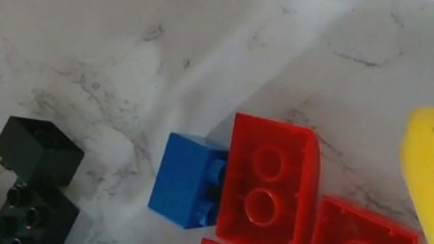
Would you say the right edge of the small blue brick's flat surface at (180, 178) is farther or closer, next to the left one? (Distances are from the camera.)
closer
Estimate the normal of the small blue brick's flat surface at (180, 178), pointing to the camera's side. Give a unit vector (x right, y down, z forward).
(-0.40, -0.11, -0.91)
